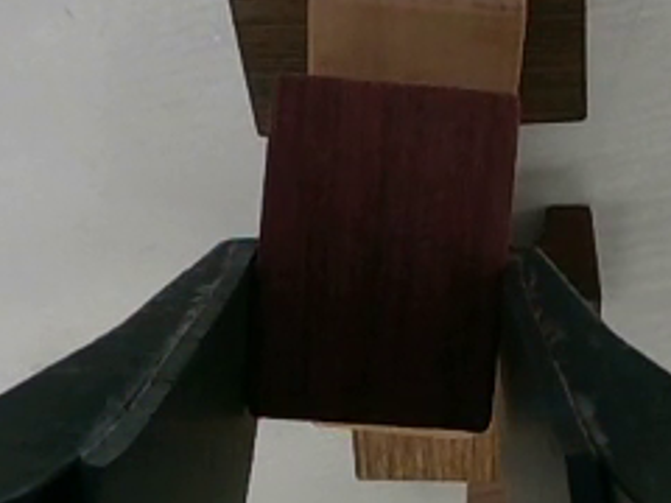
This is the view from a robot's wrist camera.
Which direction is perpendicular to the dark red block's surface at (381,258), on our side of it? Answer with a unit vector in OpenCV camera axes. x=-0.09, y=0.02, z=-1.00
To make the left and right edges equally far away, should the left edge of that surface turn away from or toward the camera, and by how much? Turn it 3° toward the camera
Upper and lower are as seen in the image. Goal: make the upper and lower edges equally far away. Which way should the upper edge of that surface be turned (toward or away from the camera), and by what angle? Turn it 1° away from the camera
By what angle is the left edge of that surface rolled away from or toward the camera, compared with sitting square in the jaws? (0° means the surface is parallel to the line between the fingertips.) 0°
